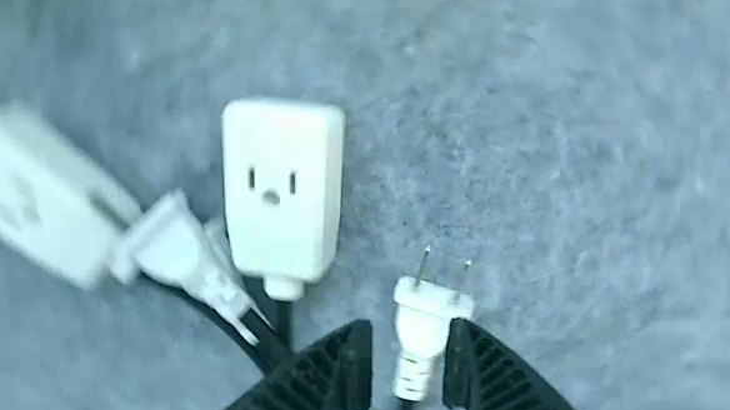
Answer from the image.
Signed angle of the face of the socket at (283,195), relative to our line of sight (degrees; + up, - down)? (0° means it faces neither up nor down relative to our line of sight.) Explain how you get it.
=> Normal (right, down, forward): x=-0.22, y=0.24, z=-0.95
Result: -14
